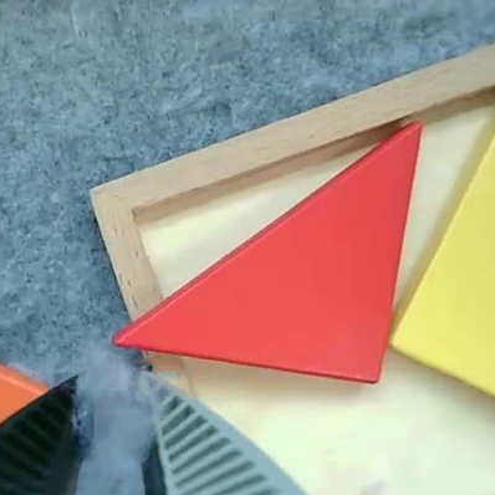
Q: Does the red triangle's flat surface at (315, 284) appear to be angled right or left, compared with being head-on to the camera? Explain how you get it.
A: Normal (right, down, forward): [0.22, -0.08, -0.97]
Result: right
